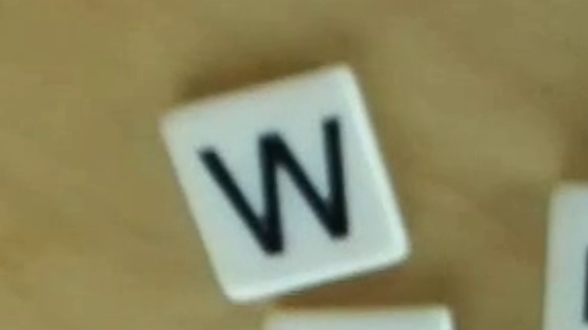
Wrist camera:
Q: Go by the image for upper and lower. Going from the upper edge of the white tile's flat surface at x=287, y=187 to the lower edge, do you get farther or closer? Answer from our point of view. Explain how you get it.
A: Normal (right, down, forward): [-0.19, 0.16, -0.97]
Result: Farther.
